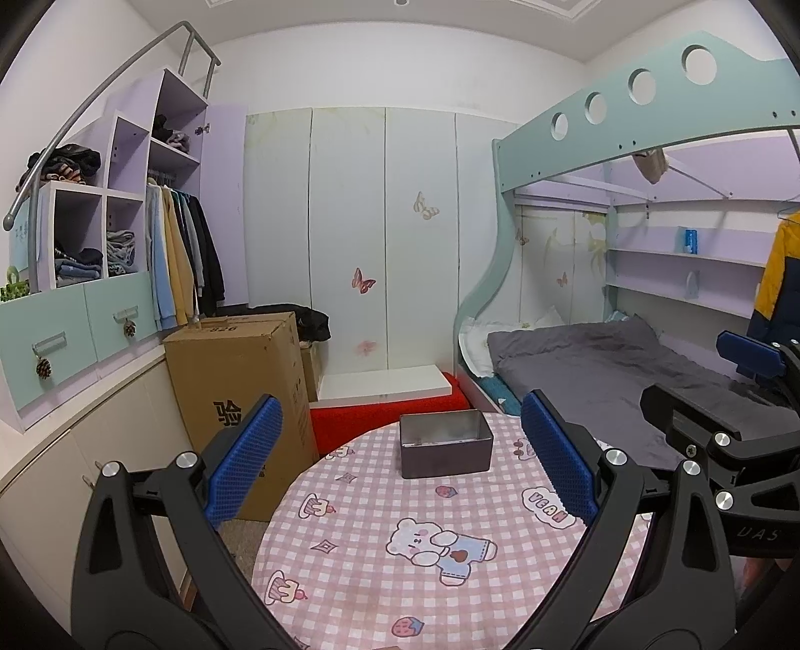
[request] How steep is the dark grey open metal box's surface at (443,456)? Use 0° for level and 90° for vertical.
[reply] 89°.
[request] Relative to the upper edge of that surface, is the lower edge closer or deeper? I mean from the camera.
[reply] Deeper.
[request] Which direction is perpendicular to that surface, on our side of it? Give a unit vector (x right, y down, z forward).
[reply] x=0.02, y=0.25, z=-0.97
